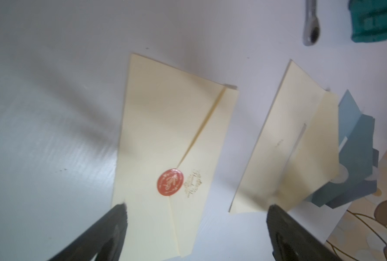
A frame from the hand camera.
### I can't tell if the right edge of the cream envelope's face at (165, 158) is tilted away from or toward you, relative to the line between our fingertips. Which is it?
away

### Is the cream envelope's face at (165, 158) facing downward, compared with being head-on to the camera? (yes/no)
yes

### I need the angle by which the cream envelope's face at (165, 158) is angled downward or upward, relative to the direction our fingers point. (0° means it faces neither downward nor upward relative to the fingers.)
up by 7 deg

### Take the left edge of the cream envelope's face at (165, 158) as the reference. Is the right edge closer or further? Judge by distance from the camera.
further

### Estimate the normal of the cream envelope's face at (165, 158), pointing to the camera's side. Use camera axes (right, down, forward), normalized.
x=0.38, y=0.31, z=-0.87

